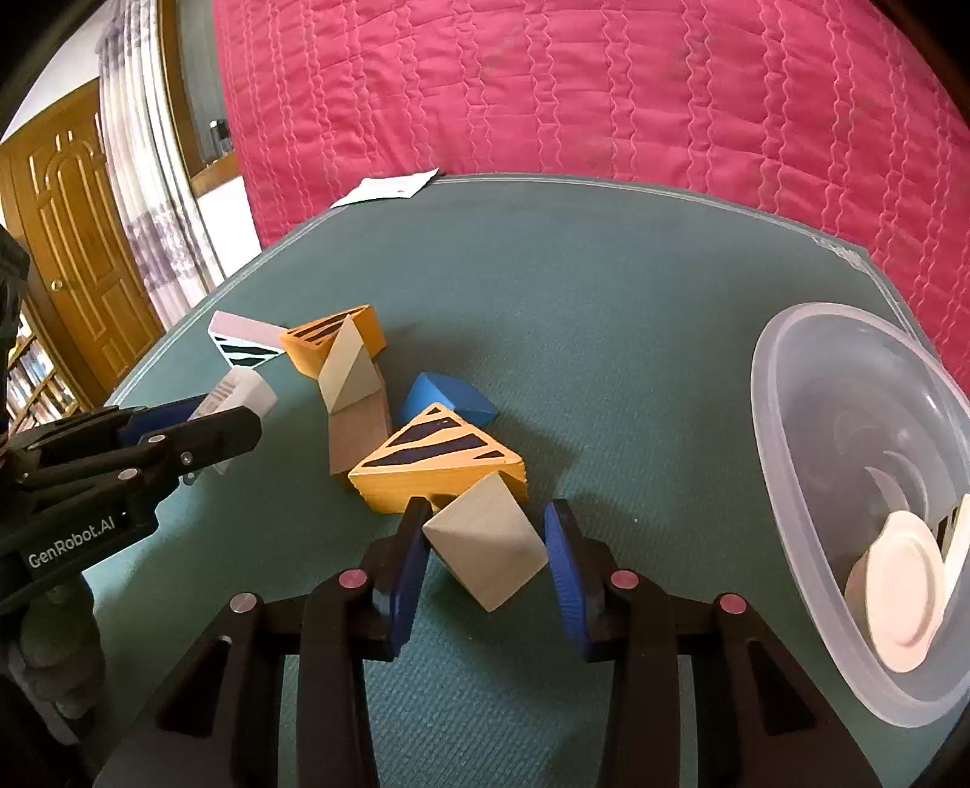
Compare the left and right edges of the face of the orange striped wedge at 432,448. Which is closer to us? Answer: Right
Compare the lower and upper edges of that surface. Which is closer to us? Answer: Lower
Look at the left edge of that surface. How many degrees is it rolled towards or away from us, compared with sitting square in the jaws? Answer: Away by 8 deg
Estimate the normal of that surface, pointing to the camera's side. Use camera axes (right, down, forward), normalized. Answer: [-0.13, -0.68, -0.72]
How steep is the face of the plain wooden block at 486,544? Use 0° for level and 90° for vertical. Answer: 44 deg
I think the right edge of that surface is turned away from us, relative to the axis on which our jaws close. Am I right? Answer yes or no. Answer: Yes
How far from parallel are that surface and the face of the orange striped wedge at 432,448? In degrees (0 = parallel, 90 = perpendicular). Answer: 44 deg
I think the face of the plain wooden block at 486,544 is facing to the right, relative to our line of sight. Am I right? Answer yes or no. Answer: Yes
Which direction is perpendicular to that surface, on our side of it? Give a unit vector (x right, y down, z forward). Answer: [0.31, -0.12, -0.94]
